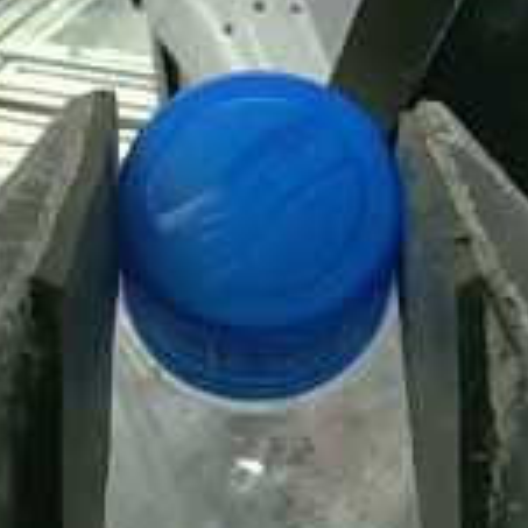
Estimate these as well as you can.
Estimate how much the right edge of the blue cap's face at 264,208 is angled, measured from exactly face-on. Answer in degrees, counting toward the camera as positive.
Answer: -3
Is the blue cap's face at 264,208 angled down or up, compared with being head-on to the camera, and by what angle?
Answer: 15 deg up
